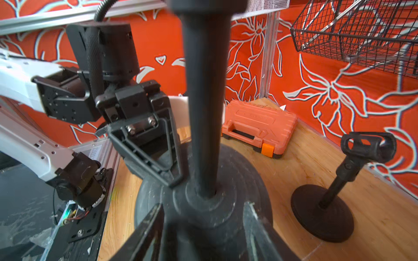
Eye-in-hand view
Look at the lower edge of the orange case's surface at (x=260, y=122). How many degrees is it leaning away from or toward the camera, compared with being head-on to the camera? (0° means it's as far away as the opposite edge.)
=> Toward by 54°
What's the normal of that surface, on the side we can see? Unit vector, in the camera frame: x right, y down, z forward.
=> x=-0.12, y=-0.77, z=-0.62
